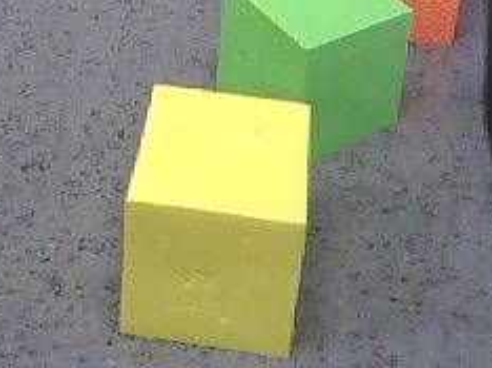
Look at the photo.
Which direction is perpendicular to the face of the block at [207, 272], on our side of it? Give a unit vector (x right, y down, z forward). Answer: [-0.08, 0.69, -0.72]
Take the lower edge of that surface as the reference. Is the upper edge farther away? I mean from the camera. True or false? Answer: False.
